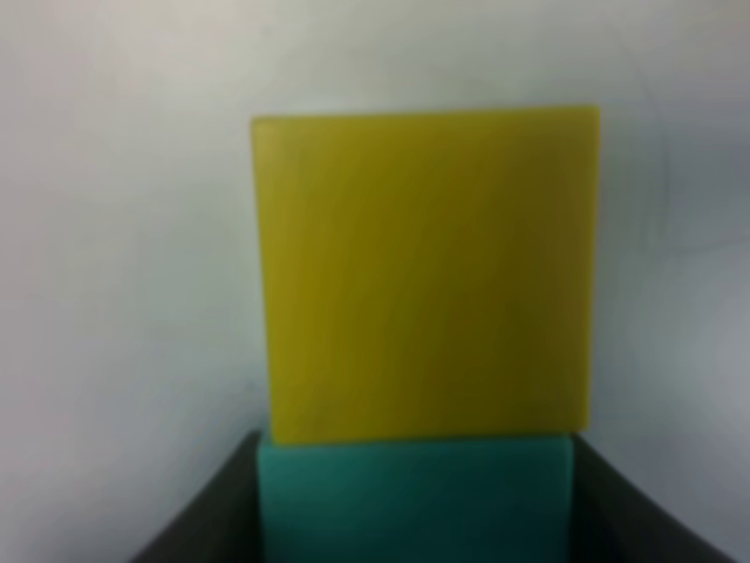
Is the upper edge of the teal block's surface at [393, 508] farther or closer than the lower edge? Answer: closer
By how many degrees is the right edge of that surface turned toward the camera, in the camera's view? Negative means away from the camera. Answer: -2
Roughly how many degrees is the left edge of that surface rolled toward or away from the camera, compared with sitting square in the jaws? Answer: 2° away from the camera
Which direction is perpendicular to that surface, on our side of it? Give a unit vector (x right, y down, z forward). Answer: (0.00, 0.19, -0.98)
